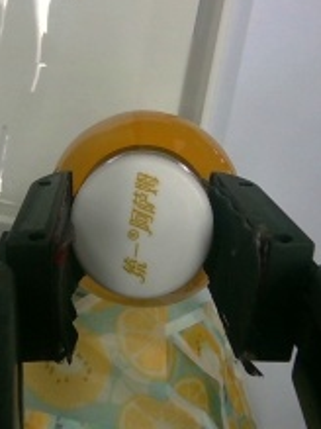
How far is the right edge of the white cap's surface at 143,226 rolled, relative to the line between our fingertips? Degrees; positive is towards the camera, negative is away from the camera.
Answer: 7
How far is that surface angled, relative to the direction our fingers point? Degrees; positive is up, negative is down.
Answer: 12
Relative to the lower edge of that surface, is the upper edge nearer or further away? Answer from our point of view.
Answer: nearer
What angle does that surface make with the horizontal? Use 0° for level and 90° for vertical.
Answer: 2°
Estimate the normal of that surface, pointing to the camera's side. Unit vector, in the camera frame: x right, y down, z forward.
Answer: [0.01, 0.14, -0.99]
